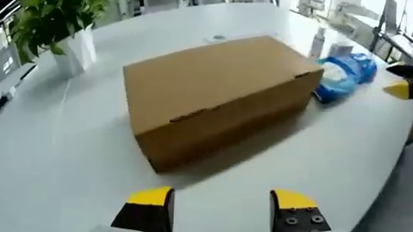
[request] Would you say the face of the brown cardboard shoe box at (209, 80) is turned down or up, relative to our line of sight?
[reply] Up
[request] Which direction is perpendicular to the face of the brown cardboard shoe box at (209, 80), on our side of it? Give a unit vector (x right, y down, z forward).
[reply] [-0.04, -0.69, -0.72]
